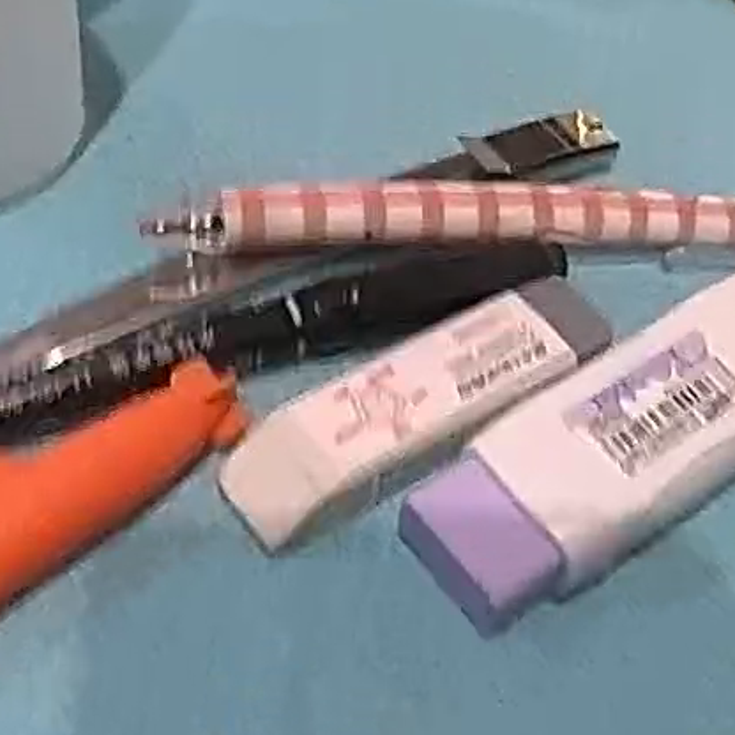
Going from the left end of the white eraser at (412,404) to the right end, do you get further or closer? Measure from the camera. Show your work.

Ends: right (590,298); left (235,515)
Axis, left to right (right, down, forward): (0.77, -0.46, 0.43)
Result: Further

